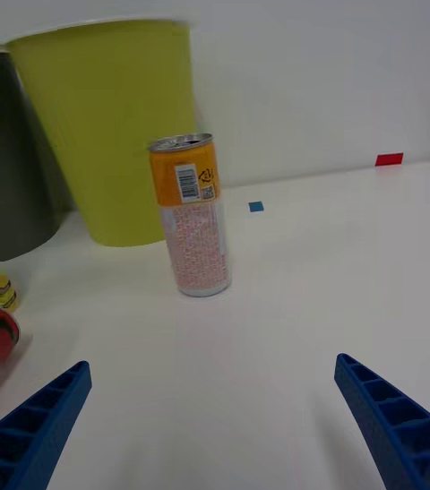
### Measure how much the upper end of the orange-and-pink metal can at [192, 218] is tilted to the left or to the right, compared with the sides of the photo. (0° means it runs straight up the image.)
9 deg to the left

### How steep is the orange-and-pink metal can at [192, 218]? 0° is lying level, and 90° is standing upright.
89 deg

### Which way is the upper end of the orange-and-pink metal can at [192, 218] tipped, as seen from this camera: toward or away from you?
toward me

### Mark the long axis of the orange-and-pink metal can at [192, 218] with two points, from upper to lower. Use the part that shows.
[178, 135] and [205, 296]

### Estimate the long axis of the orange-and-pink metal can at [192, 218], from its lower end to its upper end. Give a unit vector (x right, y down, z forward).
[-0.12, -0.88, -0.46]

